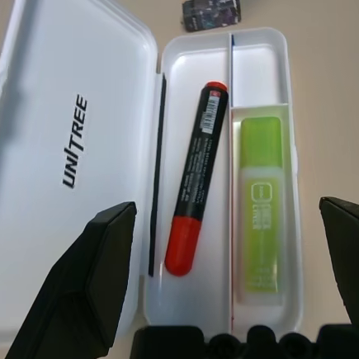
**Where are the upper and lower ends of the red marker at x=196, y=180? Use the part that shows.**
x=218, y=83 and x=174, y=276

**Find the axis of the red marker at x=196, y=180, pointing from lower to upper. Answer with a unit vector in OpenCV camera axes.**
[0.23, -0.92, 0.31]

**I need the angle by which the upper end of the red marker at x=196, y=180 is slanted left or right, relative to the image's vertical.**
13° right

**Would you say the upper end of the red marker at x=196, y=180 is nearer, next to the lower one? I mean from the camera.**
no

